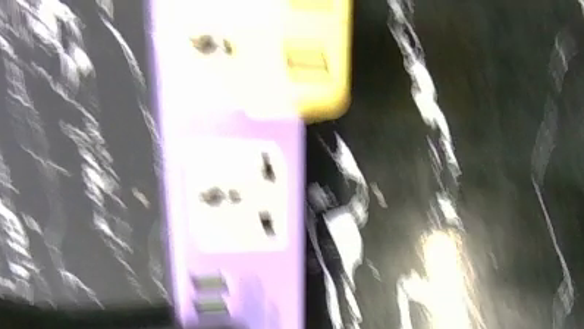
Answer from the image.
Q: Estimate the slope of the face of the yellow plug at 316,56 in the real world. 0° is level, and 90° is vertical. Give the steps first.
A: Normal (right, down, forward): [0.19, -0.02, -0.98]
Up: [-0.59, 0.03, -0.81]
Result: 47 deg.
